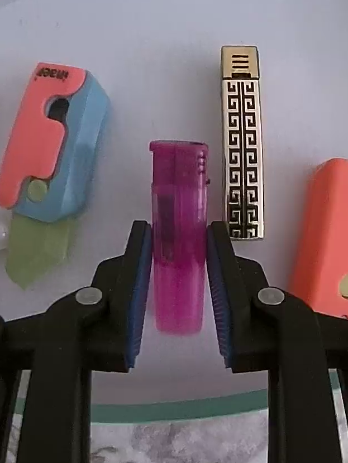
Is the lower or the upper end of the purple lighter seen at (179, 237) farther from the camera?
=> lower
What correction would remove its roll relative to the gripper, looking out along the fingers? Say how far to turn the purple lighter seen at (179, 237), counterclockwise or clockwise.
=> turn it 2 degrees CW
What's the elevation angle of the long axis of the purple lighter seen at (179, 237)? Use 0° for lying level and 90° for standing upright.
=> 11 degrees
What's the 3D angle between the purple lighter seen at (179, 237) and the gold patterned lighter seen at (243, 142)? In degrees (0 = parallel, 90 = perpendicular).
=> 10 degrees
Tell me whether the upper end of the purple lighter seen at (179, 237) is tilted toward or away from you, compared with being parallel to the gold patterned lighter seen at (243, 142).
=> toward
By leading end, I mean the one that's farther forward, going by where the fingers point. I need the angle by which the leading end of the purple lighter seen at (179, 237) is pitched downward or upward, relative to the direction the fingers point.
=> 72 degrees up
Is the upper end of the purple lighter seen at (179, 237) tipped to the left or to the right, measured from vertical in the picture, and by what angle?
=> 2 degrees left
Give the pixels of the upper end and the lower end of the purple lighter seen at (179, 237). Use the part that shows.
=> (177, 140) and (182, 334)
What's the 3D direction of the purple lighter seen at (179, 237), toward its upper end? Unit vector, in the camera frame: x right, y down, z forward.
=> [-0.03, -0.98, -0.21]
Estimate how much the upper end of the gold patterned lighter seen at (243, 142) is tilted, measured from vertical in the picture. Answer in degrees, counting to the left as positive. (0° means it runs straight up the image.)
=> 2
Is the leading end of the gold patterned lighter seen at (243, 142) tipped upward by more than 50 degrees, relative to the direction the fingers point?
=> yes
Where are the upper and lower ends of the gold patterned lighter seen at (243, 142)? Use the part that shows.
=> (238, 45) and (244, 239)
